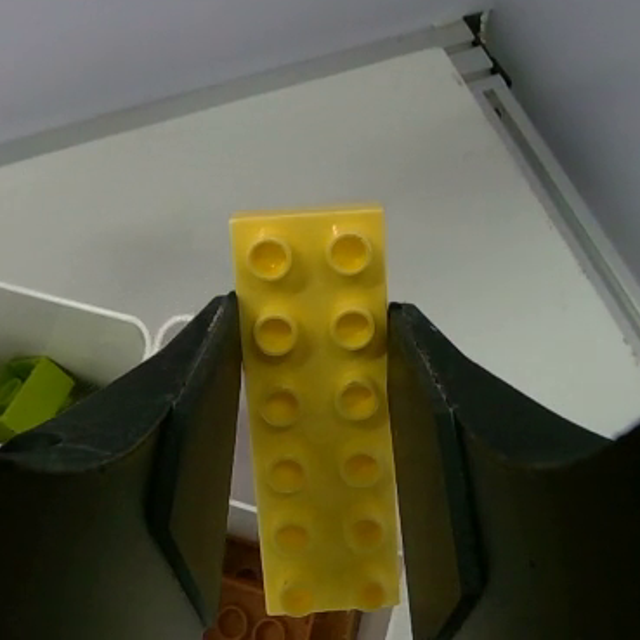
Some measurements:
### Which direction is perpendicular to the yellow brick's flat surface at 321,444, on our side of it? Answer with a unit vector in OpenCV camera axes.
[0.02, 0.25, -0.97]

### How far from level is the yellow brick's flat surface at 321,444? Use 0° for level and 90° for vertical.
38°

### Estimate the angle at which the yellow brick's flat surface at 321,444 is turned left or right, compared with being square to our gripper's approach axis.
2° right

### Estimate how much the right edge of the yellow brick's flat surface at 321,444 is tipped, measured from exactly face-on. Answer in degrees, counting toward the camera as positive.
-2

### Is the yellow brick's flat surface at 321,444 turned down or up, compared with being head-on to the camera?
down

